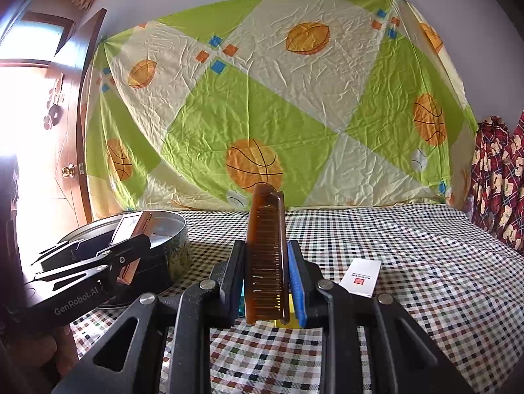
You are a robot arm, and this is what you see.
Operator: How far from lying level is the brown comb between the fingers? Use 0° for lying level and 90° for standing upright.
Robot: 37°
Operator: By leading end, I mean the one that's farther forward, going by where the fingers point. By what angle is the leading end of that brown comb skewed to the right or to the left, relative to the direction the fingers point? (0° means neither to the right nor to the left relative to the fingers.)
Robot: 2° right
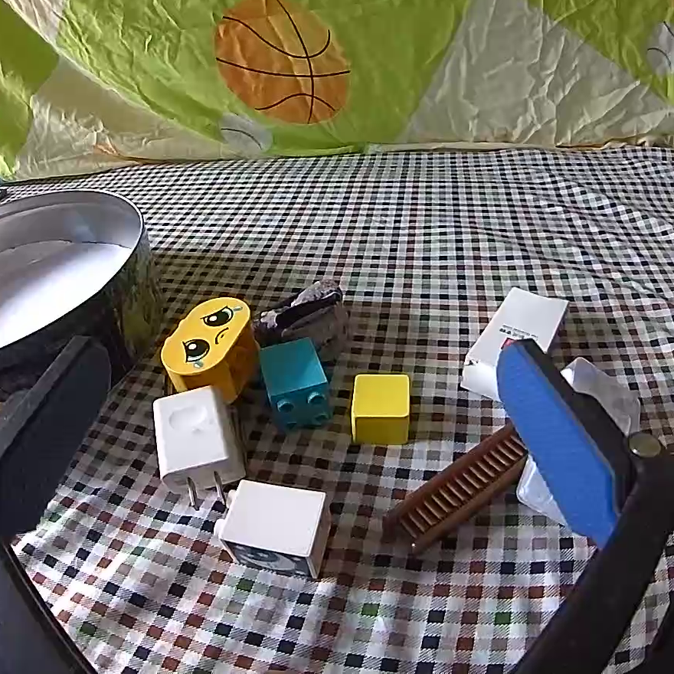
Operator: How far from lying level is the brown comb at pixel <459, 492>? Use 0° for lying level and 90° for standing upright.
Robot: 1°
